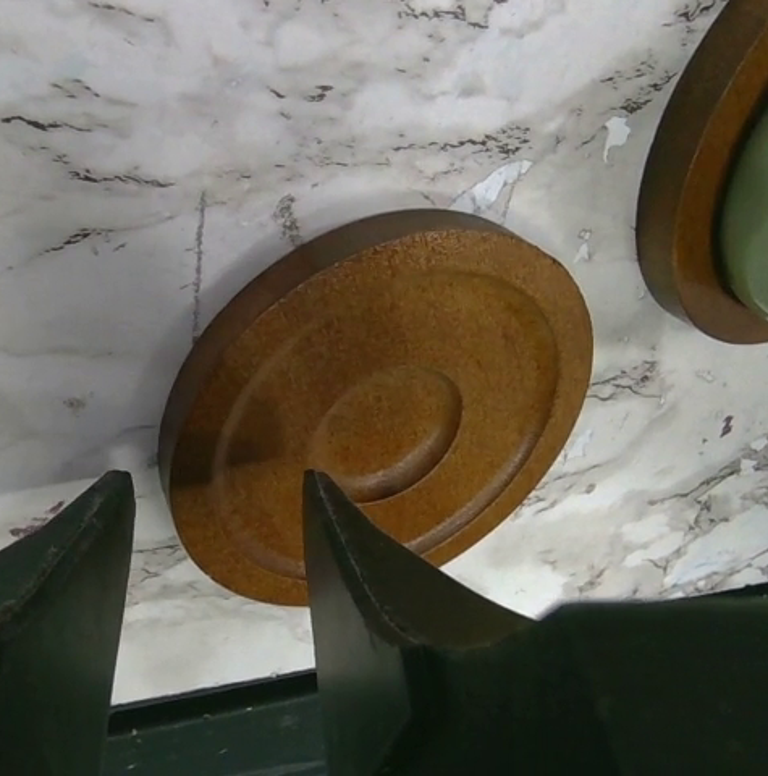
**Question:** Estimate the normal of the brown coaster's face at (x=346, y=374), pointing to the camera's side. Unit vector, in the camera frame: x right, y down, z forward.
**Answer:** [0.46, 0.54, -0.71]

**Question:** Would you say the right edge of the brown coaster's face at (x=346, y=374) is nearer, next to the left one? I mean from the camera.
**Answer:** No.

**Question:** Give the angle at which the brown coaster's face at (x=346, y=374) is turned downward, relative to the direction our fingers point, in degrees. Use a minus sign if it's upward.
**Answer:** -15

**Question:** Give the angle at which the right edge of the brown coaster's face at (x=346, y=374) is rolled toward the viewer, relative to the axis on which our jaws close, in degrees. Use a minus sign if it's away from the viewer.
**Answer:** -18

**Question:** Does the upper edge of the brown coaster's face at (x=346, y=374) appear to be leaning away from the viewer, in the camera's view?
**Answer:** No.

